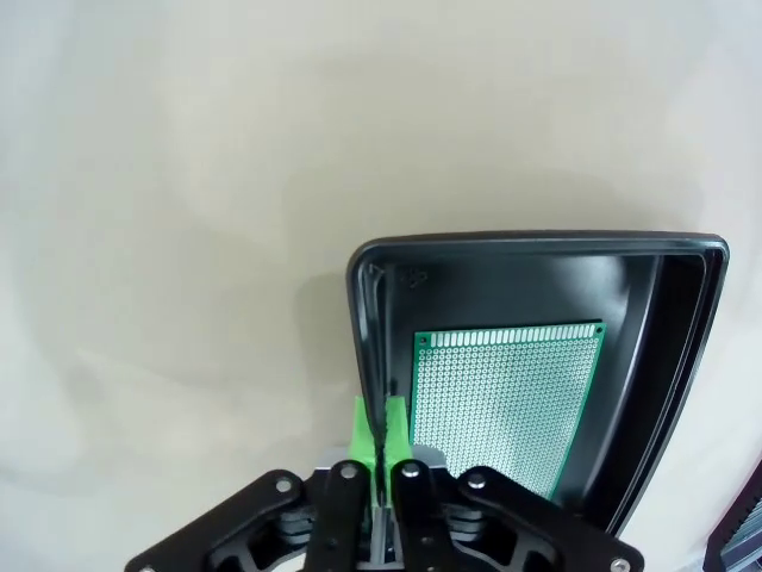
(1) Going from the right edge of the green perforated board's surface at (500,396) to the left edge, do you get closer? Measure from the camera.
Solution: yes
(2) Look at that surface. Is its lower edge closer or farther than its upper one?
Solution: farther
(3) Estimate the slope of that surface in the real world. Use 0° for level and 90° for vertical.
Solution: 0°
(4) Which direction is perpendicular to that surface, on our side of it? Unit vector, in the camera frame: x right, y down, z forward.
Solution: [0.07, 0.38, -0.92]
